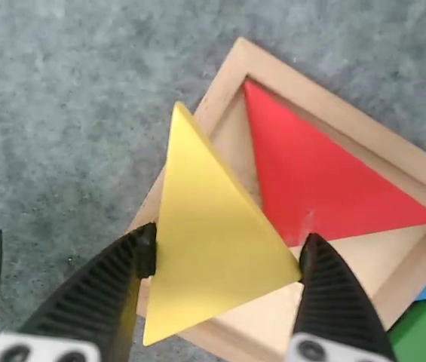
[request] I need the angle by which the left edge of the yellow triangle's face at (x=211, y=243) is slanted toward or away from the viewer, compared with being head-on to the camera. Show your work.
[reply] Normal (right, down, forward): (-0.07, 0.37, -0.93)
Result: 5° away from the viewer
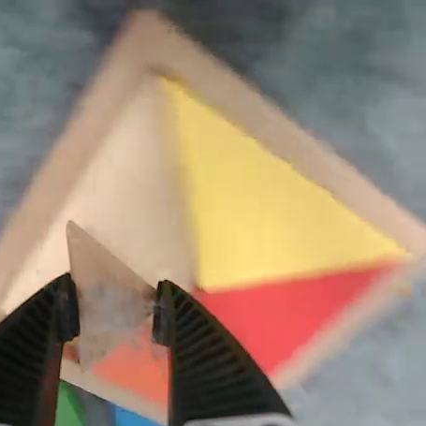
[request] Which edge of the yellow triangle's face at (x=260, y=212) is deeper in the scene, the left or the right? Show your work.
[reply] Normal (right, down, forward): (0.25, 0.46, -0.85)
Result: The right edge
